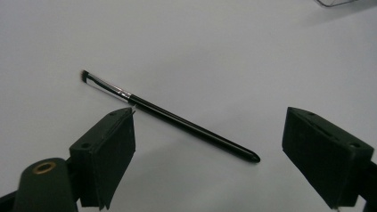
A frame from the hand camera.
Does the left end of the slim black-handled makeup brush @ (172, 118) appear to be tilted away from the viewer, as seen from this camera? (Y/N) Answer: Y
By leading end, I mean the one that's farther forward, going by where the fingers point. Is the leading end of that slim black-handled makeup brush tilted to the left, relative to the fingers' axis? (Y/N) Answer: Y
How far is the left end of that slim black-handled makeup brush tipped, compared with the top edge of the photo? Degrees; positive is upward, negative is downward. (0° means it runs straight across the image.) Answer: 26
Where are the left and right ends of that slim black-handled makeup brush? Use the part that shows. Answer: (80, 74) and (259, 161)
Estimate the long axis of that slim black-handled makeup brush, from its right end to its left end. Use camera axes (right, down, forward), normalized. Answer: (-0.89, -0.41, 0.21)
